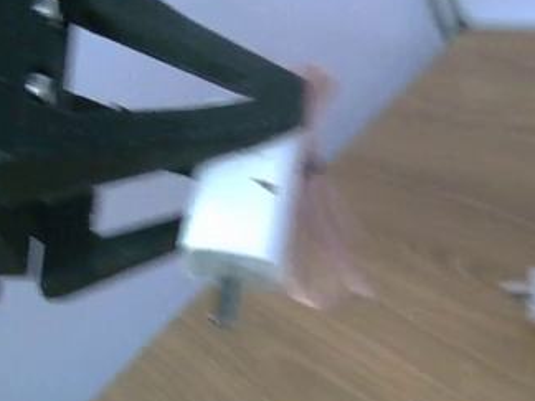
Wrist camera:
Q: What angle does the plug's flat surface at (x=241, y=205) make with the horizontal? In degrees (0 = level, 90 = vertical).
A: 35 degrees.
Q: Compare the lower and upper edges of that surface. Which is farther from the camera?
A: The upper edge.
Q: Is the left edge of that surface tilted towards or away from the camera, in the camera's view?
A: Away from the camera.
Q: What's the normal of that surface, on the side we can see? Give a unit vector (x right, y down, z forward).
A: [-0.14, -0.47, -0.87]
